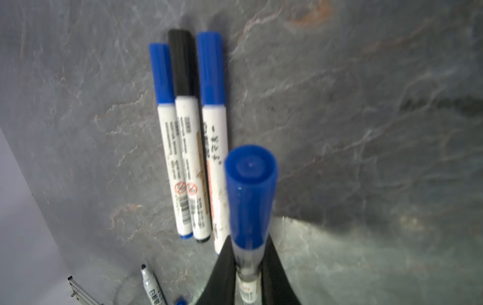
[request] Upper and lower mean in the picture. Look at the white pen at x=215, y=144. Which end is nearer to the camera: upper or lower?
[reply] upper
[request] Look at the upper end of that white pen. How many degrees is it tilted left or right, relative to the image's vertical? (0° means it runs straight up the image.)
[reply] 3 deg left
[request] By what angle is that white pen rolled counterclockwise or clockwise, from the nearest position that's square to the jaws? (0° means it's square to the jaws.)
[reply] 0 deg
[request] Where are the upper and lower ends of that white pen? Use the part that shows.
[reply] x=209, y=31 and x=221, y=254
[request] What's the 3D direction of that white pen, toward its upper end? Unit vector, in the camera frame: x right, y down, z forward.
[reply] (-0.01, -0.95, -0.31)
